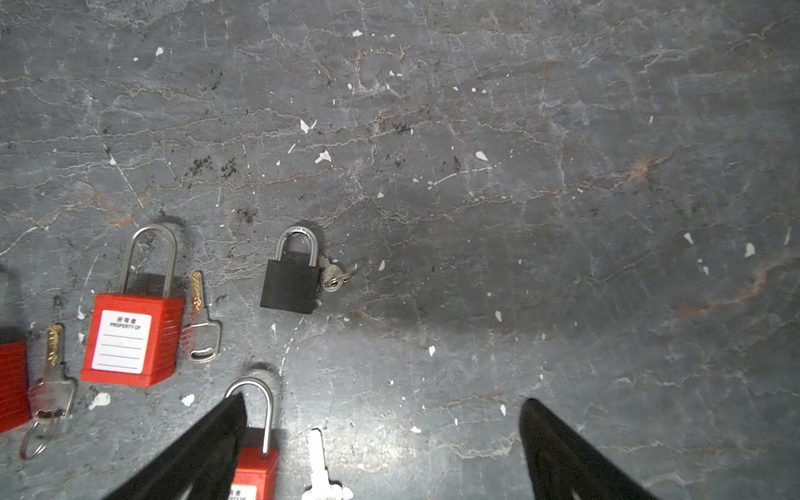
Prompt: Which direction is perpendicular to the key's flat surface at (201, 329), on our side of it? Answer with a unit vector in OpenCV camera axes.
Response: (0.09, -0.10, -0.99)

